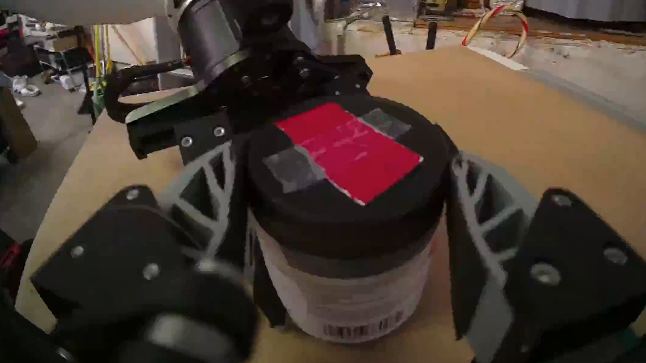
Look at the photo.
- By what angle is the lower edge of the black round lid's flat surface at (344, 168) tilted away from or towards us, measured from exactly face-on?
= 42 deg towards
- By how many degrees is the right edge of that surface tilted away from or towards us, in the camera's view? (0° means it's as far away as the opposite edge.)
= 1 deg towards
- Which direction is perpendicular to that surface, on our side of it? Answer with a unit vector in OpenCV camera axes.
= (-0.06, -0.64, -0.77)
